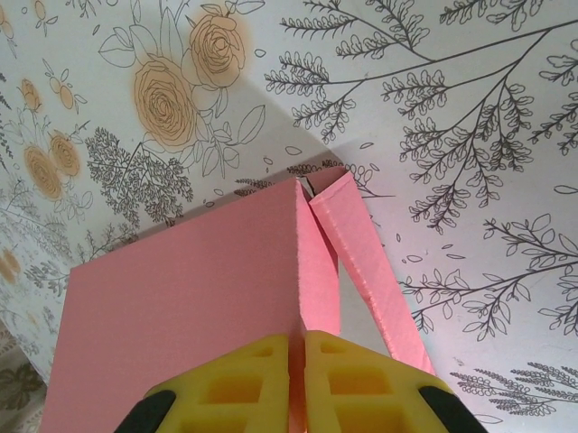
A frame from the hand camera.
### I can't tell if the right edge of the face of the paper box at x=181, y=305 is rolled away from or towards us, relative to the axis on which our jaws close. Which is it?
Towards.

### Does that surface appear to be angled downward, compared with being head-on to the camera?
Nope.

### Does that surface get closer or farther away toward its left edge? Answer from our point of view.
Farther away.

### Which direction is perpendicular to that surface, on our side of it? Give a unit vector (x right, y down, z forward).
x=-0.62, y=-0.33, z=-0.71

